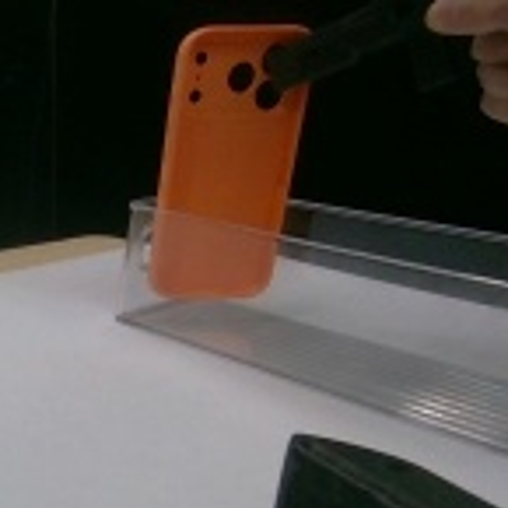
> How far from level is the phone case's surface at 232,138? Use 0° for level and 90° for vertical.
86°.
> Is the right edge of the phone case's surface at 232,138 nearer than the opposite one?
Nope.
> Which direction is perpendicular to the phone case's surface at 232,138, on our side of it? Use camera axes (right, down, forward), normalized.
[0.38, 0.22, -0.90]
